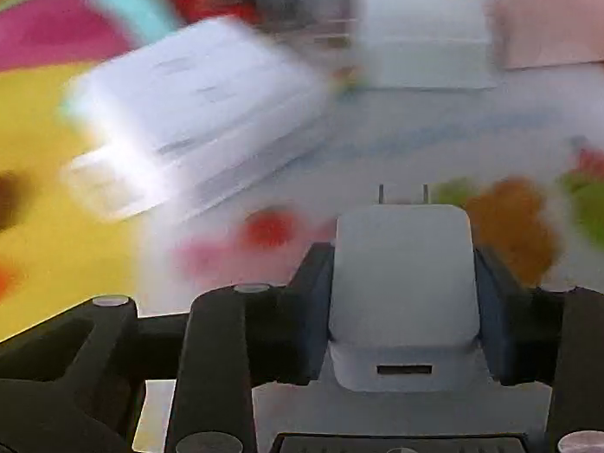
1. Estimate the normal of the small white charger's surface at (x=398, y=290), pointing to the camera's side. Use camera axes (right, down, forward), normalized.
[-0.17, -0.61, -0.78]
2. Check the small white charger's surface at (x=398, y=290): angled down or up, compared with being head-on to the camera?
up
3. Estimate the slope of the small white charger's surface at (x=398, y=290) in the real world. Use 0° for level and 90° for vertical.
8 deg
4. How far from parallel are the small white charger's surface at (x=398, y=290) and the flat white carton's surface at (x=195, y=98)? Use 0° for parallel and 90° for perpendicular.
9 deg
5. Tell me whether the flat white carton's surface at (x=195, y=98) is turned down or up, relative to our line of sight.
up
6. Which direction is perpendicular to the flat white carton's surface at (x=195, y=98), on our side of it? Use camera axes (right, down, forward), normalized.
[-0.03, -0.67, -0.74]
